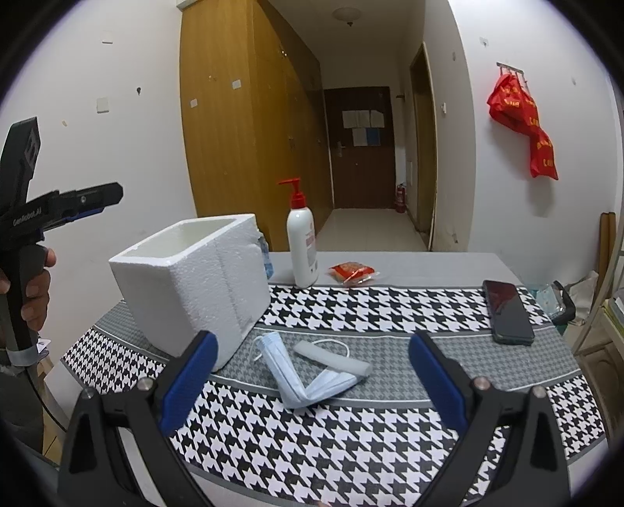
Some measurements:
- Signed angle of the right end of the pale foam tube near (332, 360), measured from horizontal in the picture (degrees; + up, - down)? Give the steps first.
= Ends: right (371, 373); left (295, 345)
Result: -20
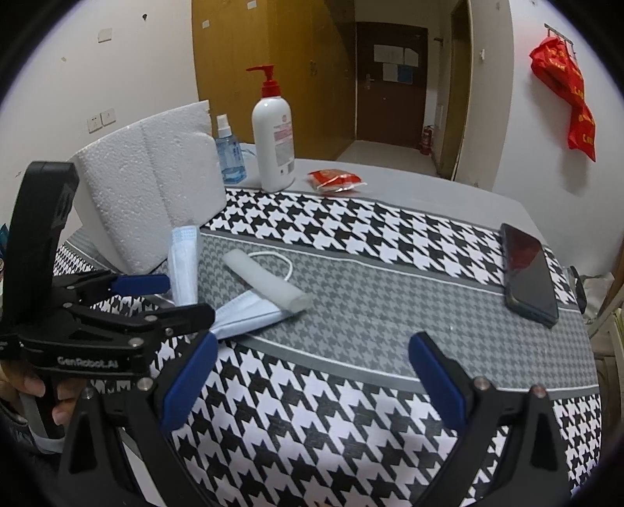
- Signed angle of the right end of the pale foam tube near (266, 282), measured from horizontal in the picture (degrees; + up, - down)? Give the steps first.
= Ends: right (306, 312); left (226, 251)
Result: -37
